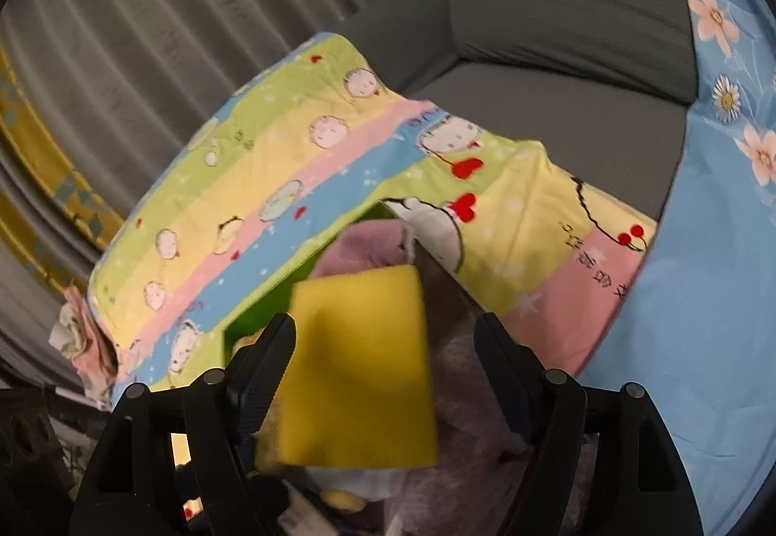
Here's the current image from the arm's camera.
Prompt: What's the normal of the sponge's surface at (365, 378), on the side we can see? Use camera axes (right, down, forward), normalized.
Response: [-0.27, -0.44, -0.85]

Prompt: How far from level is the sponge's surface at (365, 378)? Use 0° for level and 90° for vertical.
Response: 13°.

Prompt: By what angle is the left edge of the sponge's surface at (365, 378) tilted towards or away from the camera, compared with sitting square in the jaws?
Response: 16° away.

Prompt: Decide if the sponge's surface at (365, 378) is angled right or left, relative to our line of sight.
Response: Left.

